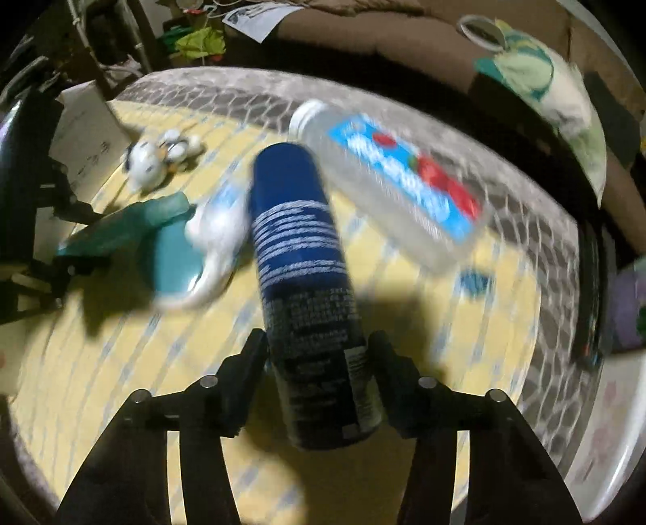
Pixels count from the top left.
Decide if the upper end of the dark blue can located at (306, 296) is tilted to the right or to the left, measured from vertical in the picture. To the left.
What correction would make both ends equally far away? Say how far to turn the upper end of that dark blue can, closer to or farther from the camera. Turn it closer to the camera by 29°.
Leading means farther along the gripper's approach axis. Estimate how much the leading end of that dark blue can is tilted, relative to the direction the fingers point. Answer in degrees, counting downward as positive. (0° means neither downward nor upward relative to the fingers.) -50
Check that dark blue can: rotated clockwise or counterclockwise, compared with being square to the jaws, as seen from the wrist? Counterclockwise.
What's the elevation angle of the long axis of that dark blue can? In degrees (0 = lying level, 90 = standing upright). 5°.
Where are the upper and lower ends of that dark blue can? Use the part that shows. (278, 143) and (339, 448)
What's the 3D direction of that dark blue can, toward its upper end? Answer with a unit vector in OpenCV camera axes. x=-0.21, y=-0.88, z=0.43
